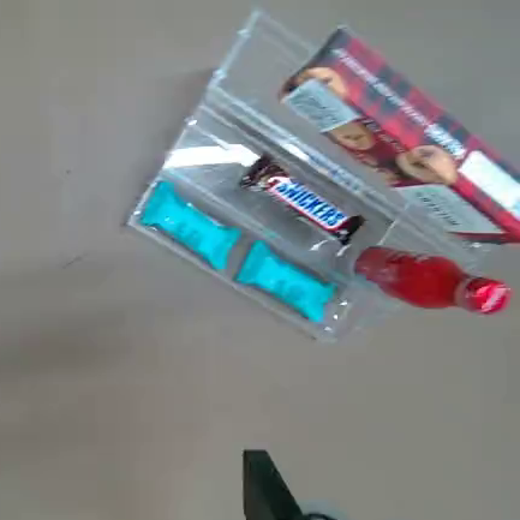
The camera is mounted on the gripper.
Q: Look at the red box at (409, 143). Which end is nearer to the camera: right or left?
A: The left end
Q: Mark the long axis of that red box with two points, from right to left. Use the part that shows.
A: (518, 241) and (309, 54)
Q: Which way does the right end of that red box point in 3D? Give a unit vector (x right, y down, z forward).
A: x=0.74, y=0.61, z=0.29
